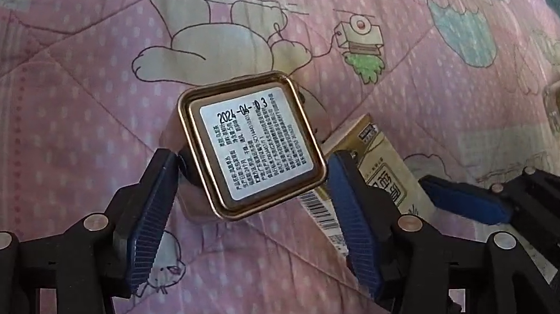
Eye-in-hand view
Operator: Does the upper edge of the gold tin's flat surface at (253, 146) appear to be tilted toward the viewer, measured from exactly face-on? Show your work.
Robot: Normal (right, down, forward): [0.41, -0.18, -0.89]
Result: no
